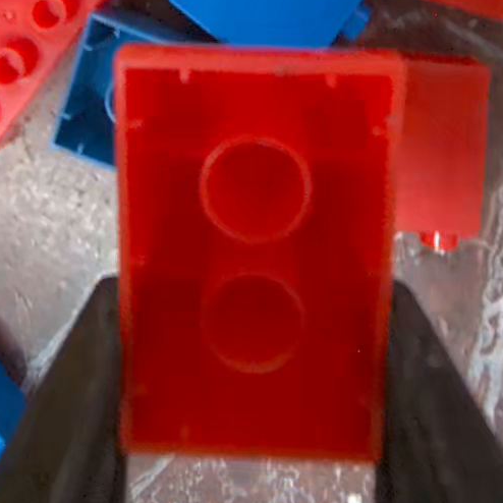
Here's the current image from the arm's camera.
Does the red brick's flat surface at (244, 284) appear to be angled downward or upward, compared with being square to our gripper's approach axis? up
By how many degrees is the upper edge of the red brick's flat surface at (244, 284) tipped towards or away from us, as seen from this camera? 33° towards
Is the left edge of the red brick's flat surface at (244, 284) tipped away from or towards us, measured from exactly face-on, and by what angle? 1° towards
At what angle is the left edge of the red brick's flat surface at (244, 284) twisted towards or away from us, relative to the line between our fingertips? 0°
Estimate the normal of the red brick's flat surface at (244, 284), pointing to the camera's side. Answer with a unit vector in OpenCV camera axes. [0.02, 0.51, -0.86]
